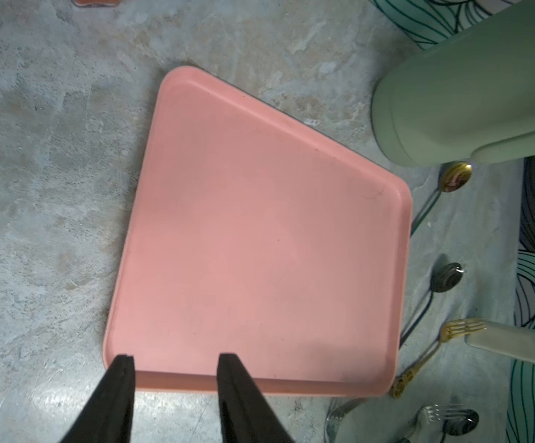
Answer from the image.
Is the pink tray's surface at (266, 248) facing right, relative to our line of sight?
Yes
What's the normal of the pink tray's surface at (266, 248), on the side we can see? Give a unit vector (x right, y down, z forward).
[0.66, -0.04, -0.75]
